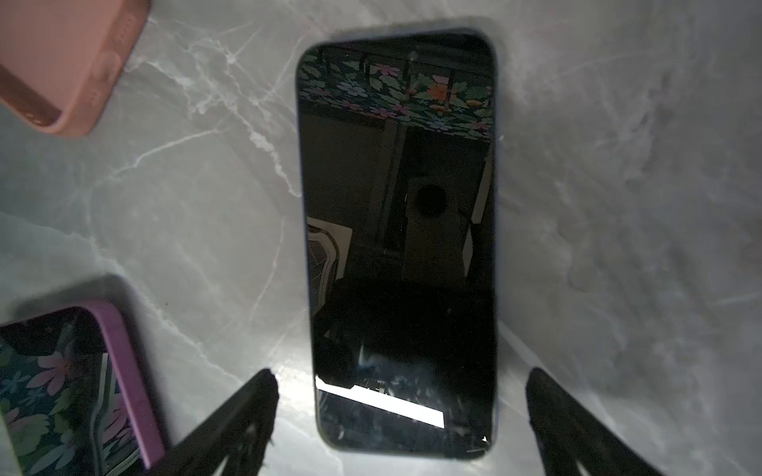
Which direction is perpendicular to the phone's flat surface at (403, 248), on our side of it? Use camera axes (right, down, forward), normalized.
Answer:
[-0.17, 0.06, -0.98]
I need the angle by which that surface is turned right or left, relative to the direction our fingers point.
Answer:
left by 8 degrees
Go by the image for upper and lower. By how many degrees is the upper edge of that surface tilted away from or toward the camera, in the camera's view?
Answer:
toward the camera by 6 degrees
